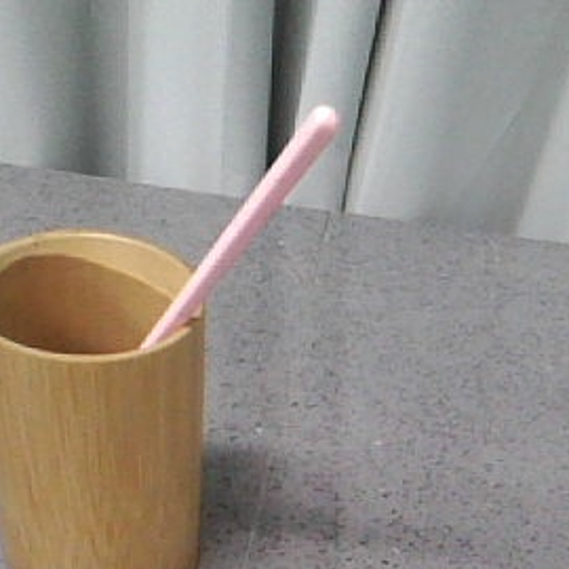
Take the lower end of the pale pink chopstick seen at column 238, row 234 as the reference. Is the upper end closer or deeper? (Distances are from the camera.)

Closer

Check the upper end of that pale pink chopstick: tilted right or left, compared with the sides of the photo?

Right

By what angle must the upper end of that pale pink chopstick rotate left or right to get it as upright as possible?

Turn it 27 deg left

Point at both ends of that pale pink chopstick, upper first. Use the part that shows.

column 335, row 111 and column 146, row 352

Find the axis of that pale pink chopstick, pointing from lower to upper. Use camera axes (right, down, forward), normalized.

x=0.52, y=-0.57, z=-0.63

